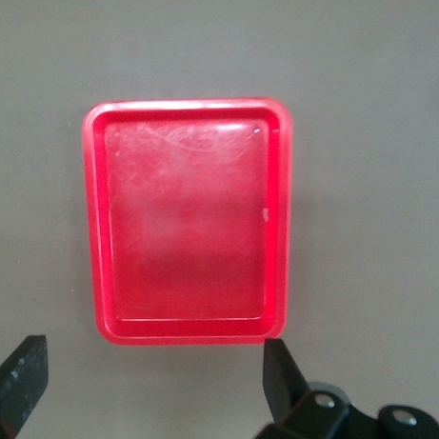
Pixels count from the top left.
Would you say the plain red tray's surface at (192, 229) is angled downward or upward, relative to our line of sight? down
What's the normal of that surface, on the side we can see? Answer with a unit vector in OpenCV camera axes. (0.07, 0.20, -0.98)
